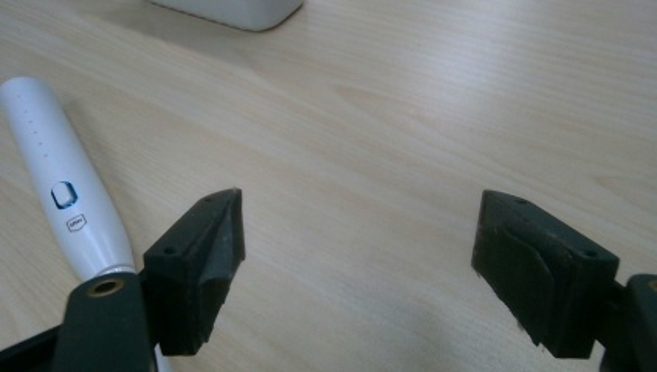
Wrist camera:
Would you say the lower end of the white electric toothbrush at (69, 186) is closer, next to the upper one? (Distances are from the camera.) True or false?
True

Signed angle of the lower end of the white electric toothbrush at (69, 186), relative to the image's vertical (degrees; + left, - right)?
-24

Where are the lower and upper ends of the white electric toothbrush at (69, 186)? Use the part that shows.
(111, 282) and (20, 77)

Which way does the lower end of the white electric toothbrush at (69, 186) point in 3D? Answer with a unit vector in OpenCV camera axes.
[0.61, 0.70, -0.38]

